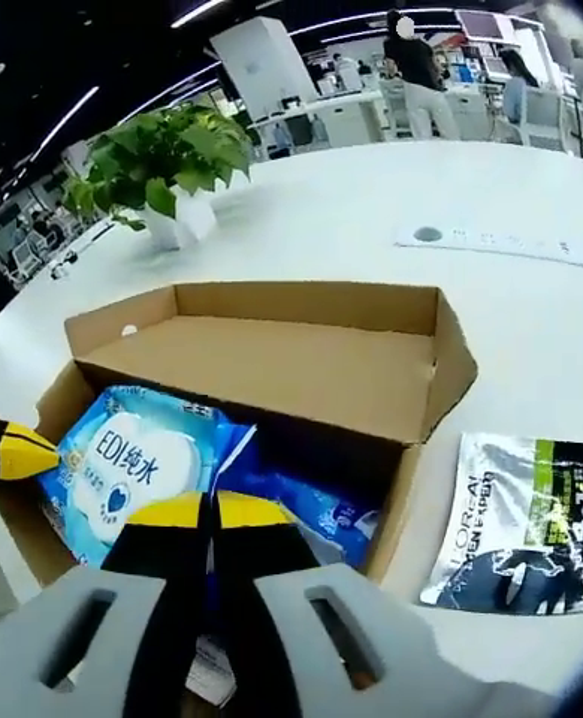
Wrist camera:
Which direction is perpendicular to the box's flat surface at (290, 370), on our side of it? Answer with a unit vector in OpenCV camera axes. x=-0.05, y=-0.93, z=-0.37
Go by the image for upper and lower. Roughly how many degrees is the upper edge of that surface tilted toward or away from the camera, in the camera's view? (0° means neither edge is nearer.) 66° away
